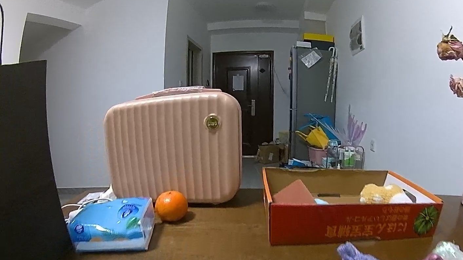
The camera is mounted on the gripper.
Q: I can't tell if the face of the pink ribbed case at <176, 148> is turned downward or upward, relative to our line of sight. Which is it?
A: down
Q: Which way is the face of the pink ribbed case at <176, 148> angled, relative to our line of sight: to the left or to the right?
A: left
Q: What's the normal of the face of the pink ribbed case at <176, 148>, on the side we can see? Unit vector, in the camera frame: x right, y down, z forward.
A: x=-0.10, y=0.08, z=-0.99
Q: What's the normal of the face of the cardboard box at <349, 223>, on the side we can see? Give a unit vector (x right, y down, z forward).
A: x=-0.08, y=0.13, z=-0.99
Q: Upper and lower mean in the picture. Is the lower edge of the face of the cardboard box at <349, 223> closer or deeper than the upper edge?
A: deeper
